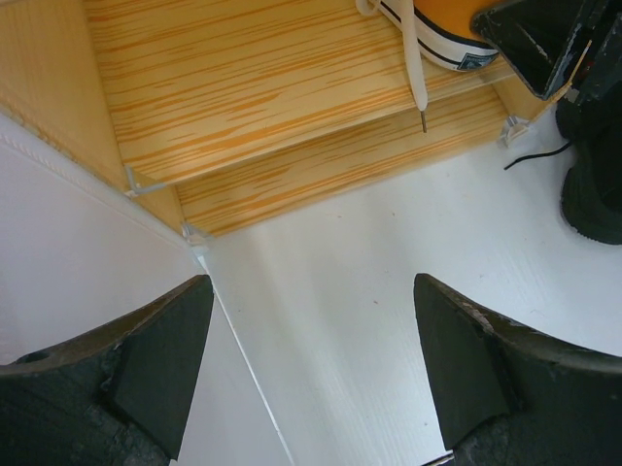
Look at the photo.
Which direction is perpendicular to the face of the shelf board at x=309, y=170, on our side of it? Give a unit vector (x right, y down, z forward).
(0.03, -0.17, -0.98)
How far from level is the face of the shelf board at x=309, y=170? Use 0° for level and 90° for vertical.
5°
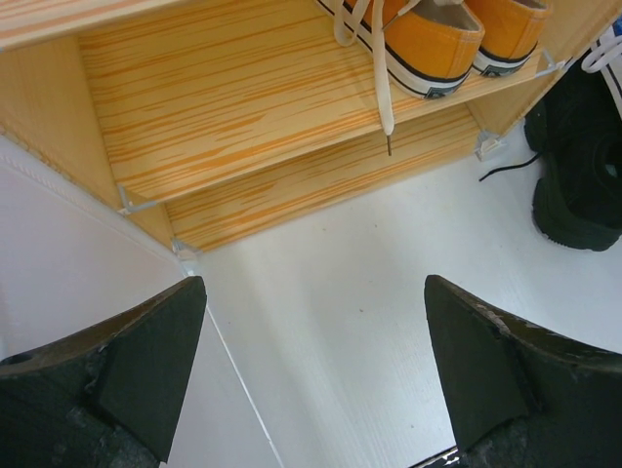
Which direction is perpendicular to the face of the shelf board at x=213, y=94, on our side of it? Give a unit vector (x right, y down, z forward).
(0.01, -0.29, -0.96)
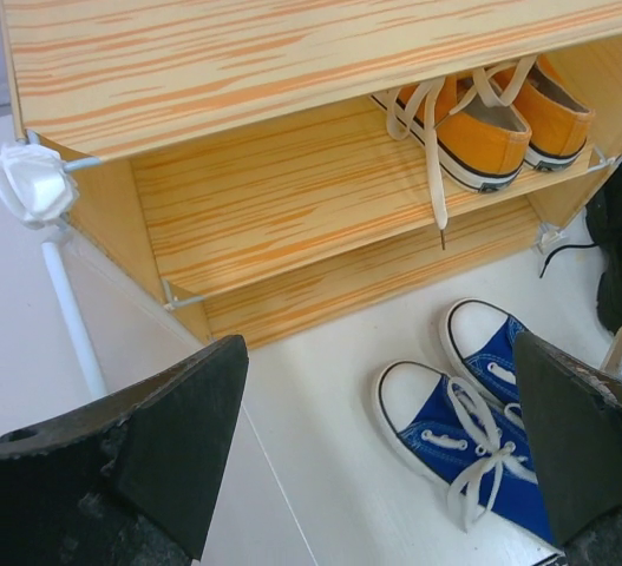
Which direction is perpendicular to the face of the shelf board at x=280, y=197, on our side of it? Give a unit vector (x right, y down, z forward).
(-0.06, -0.40, -0.91)
